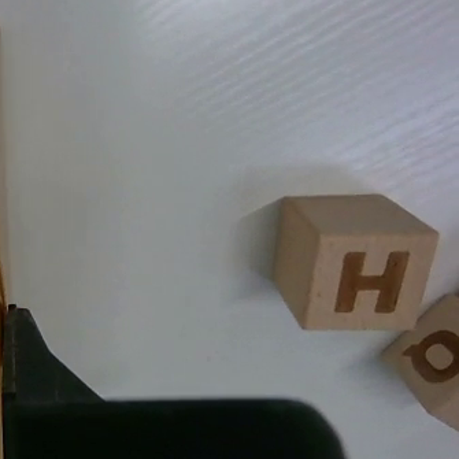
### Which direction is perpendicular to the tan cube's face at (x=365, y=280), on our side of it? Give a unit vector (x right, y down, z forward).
[0.16, 0.37, -0.92]

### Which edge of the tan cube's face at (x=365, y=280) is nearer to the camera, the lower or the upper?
Upper

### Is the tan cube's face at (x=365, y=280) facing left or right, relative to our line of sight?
Right

